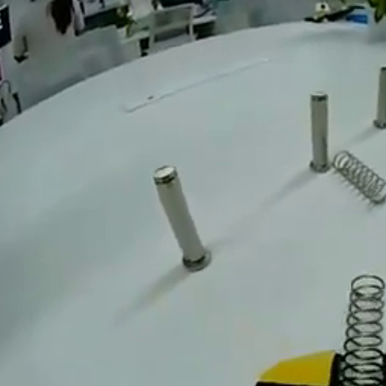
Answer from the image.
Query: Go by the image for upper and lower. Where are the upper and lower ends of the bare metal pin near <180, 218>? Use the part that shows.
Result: <161, 166> and <201, 269>
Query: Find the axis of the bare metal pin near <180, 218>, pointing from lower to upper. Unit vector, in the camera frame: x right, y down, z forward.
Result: (-0.27, -0.79, -0.55)
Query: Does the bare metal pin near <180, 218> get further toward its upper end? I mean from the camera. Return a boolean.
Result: false
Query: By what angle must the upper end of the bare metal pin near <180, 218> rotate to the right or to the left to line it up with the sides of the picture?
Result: turn it to the right by 21 degrees
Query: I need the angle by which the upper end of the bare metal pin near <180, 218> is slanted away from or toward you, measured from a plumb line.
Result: toward me by 2 degrees
